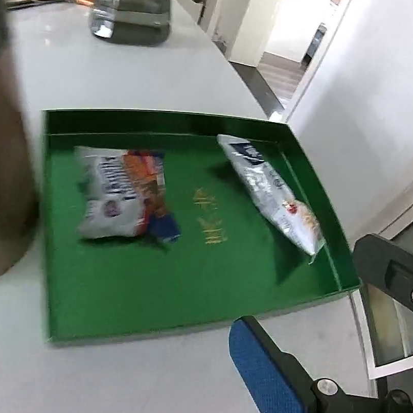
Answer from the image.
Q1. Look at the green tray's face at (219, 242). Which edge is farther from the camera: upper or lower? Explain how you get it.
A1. Normal (right, down, forward): [0.36, -0.54, -0.76]
Result: the upper edge

